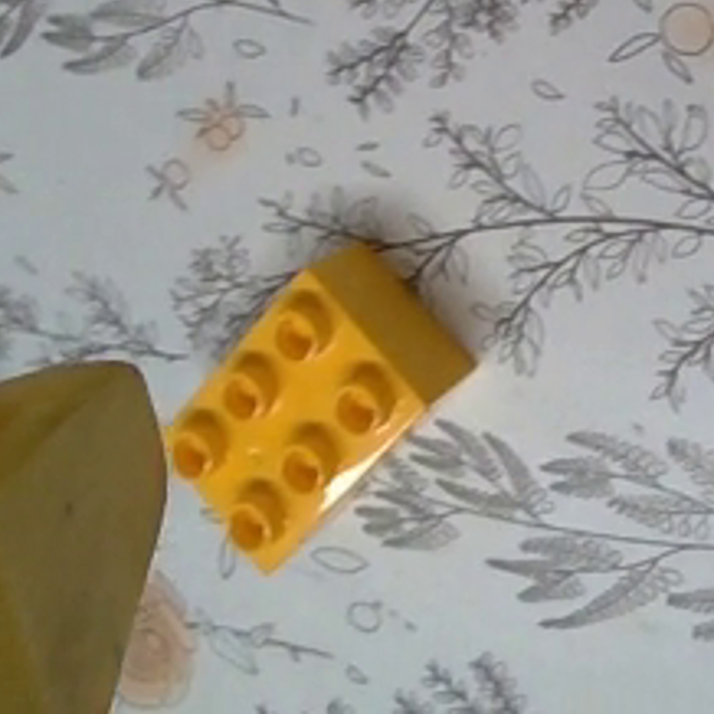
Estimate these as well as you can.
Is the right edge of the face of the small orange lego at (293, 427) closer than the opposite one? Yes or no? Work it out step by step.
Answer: Normal (right, down, forward): x=-0.52, y=0.28, z=-0.81
Result: Yes.
